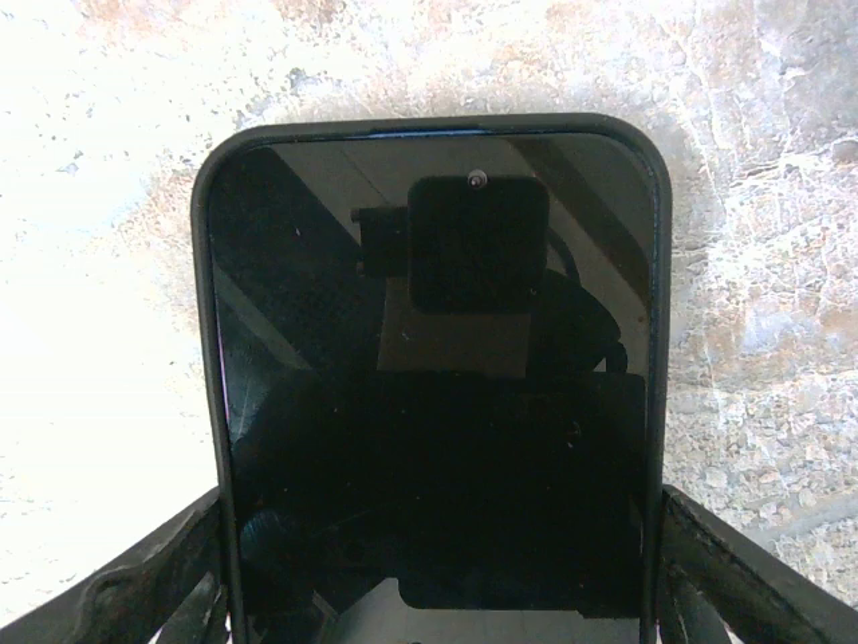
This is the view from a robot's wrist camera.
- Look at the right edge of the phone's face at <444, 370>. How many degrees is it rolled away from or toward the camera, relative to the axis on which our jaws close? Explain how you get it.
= Normal (right, down, forward): x=-0.04, y=0.12, z=-0.99
Line between the fingertips: x=1.00, y=-0.01, z=-0.03
Result: toward by 1 degree
